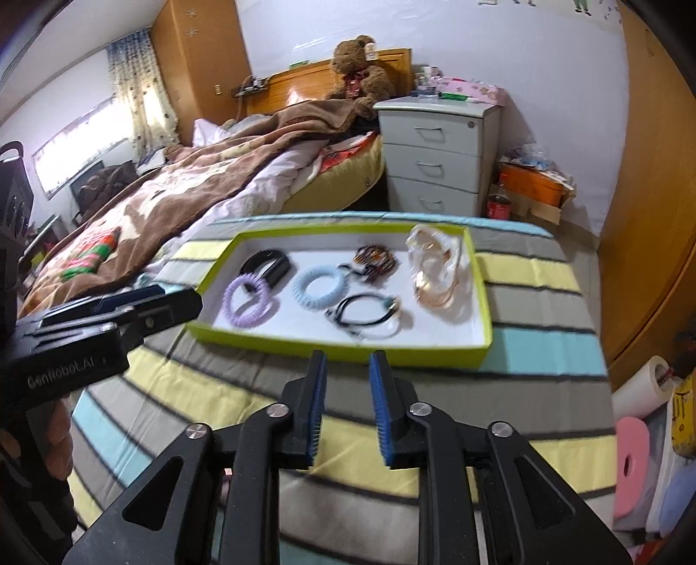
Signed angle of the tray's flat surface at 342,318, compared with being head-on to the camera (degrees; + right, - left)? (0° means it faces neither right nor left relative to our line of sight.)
-11

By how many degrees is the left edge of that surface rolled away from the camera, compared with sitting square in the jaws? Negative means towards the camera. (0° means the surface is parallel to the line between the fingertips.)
8

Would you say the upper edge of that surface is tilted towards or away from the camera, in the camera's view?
Away.

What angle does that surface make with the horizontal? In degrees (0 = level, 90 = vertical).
0 degrees.

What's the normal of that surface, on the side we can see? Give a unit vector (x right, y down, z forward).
[-0.14, -0.70, -0.70]

